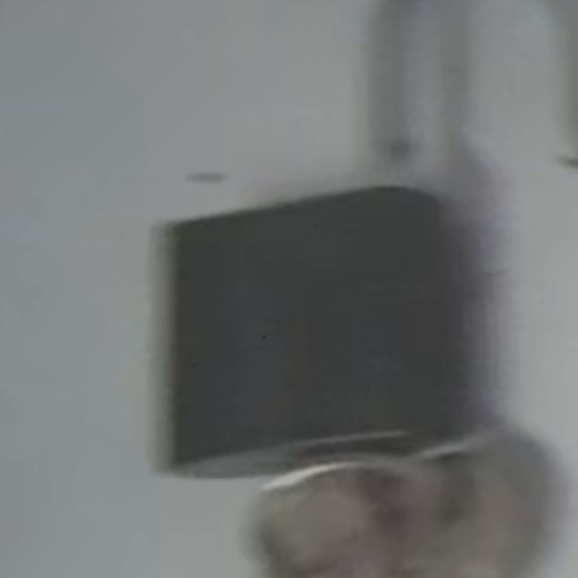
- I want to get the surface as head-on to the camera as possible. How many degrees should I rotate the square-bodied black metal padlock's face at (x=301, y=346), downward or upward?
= Turn it down by 15 degrees
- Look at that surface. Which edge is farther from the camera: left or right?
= Left
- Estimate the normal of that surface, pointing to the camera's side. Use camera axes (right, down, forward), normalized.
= (-0.66, -0.22, -0.72)
